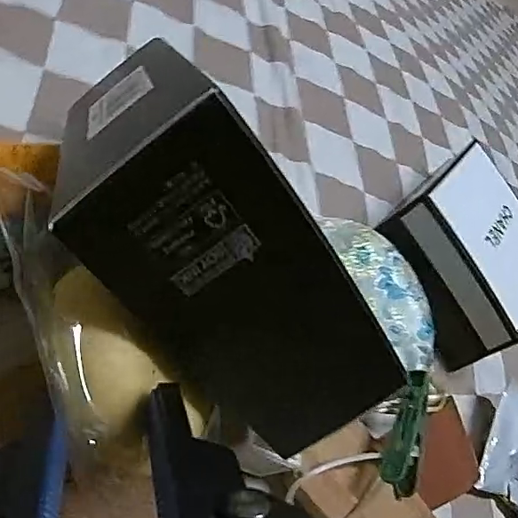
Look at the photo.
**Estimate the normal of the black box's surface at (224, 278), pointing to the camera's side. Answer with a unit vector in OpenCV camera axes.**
(0.16, 0.54, -0.83)

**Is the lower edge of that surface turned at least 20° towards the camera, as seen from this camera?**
No.

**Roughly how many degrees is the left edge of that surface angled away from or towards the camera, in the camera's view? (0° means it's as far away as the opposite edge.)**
Towards the camera by 7°.

